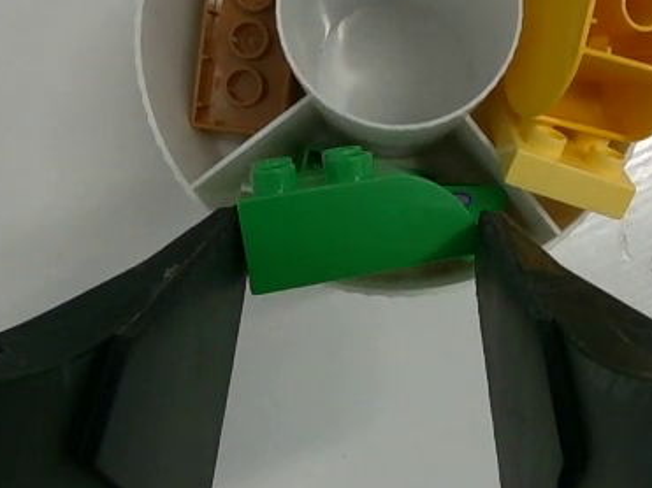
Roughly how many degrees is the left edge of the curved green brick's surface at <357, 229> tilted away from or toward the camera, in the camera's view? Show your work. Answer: Normal (right, down, forward): [0.19, 0.13, -0.97]
Result: toward by 14°
